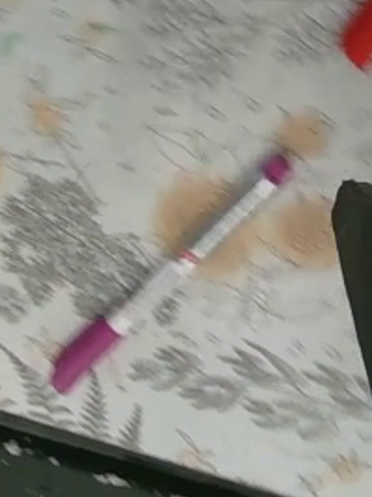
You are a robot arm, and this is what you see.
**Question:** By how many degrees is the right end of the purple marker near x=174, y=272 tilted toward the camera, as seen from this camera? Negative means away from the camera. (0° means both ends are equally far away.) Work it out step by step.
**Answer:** Ends: right x=293, y=163; left x=52, y=384
Axis, left to right (right, down, forward): x=0.67, y=-0.62, z=-0.41
Result: 27

